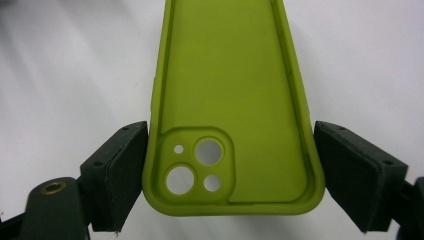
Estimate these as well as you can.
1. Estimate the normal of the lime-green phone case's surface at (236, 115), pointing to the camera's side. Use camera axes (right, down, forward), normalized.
(0.02, -0.40, -0.91)
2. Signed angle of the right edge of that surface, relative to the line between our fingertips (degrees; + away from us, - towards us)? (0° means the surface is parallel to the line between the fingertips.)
0
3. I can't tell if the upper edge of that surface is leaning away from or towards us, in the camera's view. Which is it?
away
